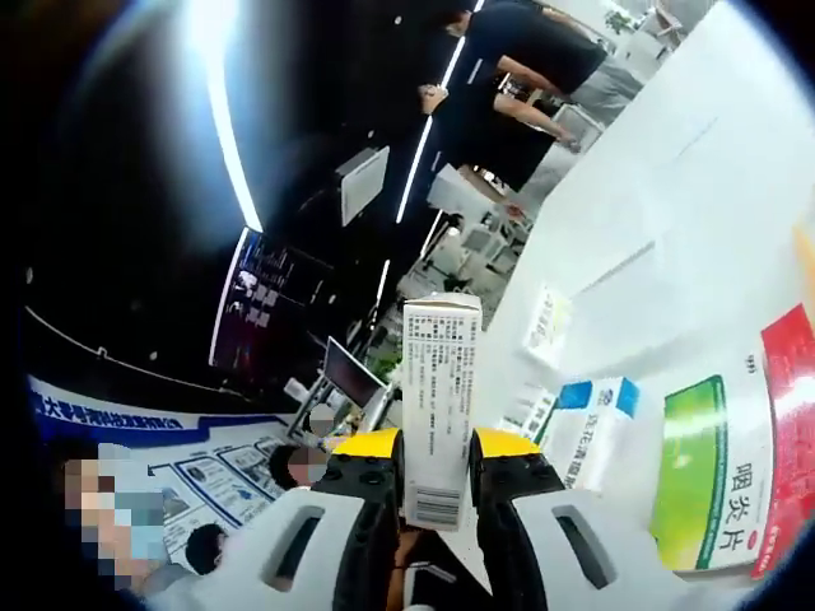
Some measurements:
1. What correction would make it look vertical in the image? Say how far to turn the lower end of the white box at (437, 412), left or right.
turn it 2 degrees right
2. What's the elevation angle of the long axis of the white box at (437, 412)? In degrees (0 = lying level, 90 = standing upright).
31 degrees
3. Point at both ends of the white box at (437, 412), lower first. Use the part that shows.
(432, 529) and (440, 293)
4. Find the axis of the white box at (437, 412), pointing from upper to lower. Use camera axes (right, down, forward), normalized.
x=-0.02, y=1.00, z=0.03
